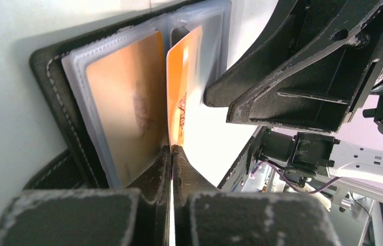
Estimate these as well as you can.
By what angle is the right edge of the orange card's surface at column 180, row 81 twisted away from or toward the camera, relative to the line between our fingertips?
60° away
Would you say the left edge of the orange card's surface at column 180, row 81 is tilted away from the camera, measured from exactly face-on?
No
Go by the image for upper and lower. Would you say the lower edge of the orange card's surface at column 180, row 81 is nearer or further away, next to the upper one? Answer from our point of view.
Further away
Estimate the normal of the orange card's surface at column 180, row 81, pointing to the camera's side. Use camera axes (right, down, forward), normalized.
(0.90, 0.22, -0.38)
